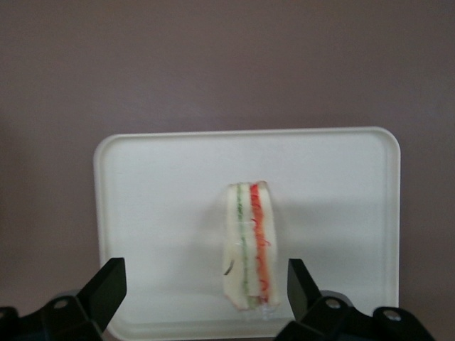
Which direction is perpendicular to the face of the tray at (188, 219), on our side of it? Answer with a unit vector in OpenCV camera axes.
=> x=0.00, y=0.05, z=-1.00
